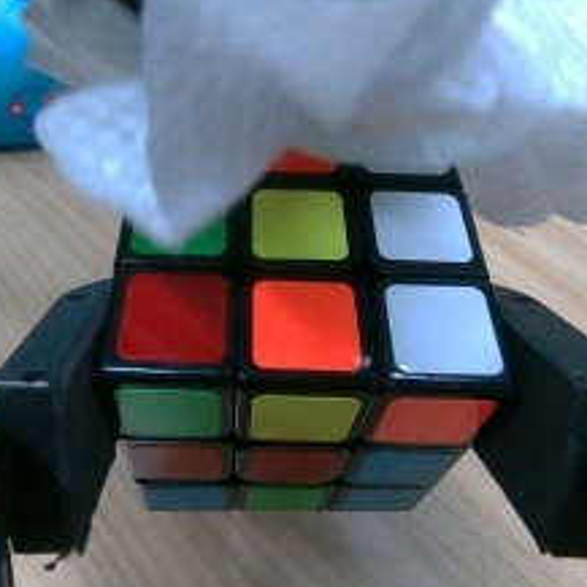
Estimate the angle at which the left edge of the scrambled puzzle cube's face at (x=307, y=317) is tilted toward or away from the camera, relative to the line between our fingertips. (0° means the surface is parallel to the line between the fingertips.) 0 degrees
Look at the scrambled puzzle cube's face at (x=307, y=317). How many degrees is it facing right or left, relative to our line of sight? 8 degrees right
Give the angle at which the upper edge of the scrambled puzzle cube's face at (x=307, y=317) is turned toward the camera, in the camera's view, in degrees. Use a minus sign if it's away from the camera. -28
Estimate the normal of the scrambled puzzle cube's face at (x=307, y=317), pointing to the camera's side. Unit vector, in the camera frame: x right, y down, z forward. [0.10, -0.50, -0.86]
